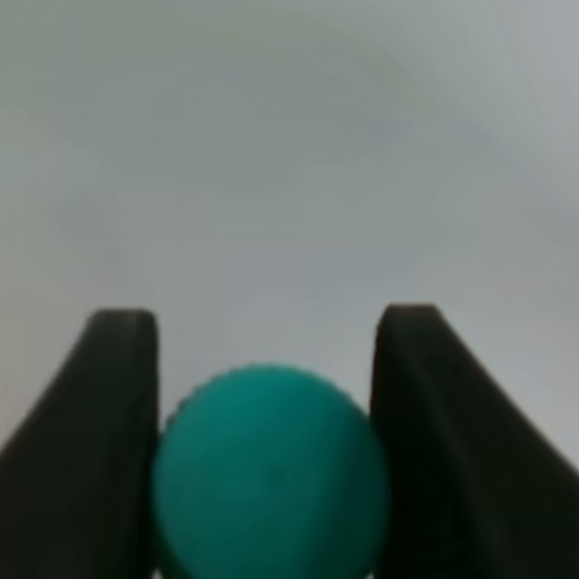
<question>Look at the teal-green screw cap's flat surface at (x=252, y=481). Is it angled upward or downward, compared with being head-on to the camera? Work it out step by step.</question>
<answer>Normal (right, down, forward): (0.13, -0.47, -0.87)
Result: upward</answer>
